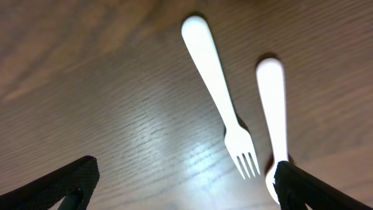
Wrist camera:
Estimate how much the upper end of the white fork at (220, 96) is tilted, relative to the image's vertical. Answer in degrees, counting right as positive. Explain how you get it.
Ends: upper (189, 17); lower (252, 177)
Result: -21

